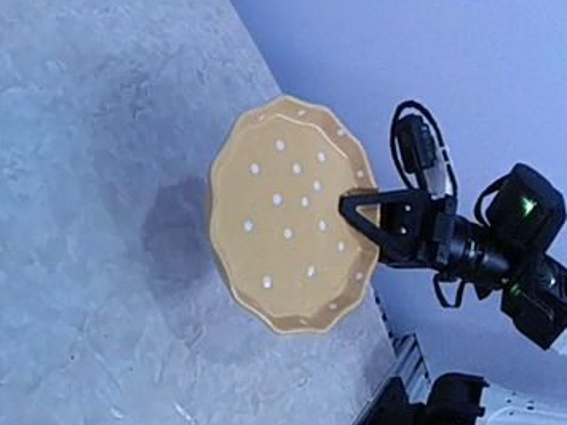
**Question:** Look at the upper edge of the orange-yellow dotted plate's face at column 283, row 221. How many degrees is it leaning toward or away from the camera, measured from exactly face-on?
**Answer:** 2 degrees away

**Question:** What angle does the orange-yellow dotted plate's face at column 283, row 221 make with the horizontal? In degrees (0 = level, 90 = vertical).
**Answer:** 22 degrees

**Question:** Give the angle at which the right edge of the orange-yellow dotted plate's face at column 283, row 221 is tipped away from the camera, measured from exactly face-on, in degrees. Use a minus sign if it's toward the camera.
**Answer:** 43

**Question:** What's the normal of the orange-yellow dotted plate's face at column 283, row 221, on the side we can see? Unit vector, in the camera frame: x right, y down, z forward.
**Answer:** x=0.68, y=-0.04, z=-0.73

